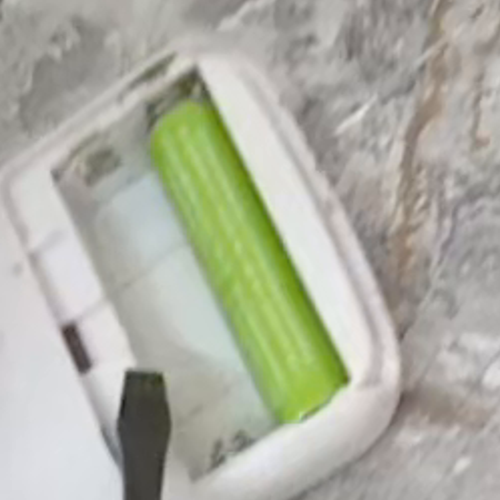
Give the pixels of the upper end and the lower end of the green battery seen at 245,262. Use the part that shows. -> 172,104 and 315,411
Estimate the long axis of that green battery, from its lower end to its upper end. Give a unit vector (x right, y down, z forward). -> (-0.43, -0.80, 0.43)
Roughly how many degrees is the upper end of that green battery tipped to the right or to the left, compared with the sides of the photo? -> Left by 25°.
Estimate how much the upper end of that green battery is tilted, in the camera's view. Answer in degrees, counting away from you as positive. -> 25
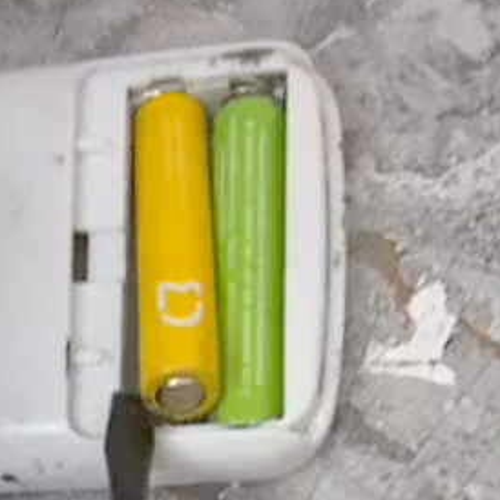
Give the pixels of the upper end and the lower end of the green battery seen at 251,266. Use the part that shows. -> 247,93 and 253,424
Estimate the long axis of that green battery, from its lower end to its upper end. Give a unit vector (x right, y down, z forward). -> (-0.04, -0.92, 0.39)
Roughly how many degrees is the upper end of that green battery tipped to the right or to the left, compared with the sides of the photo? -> Left by 1°.
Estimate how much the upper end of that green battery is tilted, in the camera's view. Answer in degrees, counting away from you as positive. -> 23
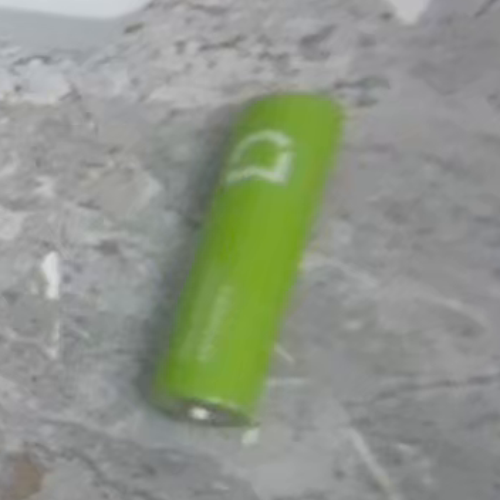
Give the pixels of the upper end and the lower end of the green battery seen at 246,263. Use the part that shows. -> 292,93 and 203,423
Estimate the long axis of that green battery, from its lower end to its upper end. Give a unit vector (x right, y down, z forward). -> (0.16, -0.90, 0.40)
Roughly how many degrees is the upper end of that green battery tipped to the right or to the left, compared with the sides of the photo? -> Right by 15°.
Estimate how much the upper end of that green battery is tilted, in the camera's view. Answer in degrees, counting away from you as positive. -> 24
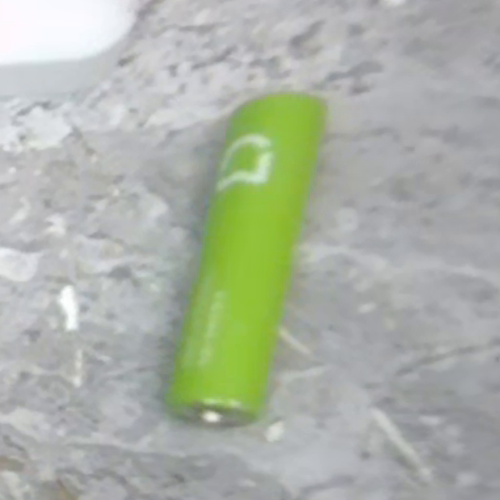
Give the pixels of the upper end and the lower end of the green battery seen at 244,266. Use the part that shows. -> 283,93 and 207,424
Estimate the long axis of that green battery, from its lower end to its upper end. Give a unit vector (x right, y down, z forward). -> (0.11, -0.91, 0.40)
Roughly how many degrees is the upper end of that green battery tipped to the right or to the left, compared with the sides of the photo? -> Right by 13°.
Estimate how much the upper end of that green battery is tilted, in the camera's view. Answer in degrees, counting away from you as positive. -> 24
